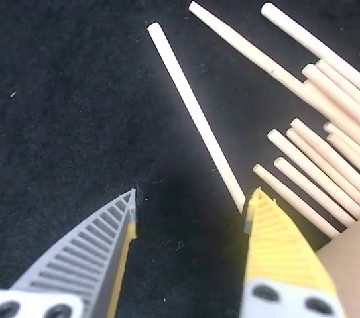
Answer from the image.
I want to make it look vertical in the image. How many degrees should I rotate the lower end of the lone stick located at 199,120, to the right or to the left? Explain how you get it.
Ends: lower 244,210; upper 152,24
Result: turn it left by 26 degrees
